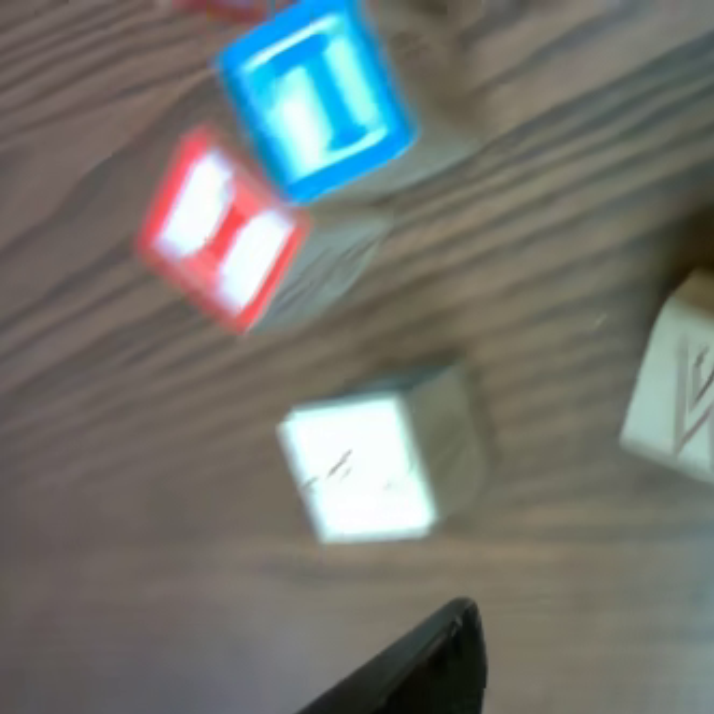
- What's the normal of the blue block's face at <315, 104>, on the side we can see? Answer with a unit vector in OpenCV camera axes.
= x=-0.58, y=0.31, z=-0.76
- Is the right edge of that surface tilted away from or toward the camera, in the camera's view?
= toward the camera
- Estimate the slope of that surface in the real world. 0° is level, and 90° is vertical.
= 1°
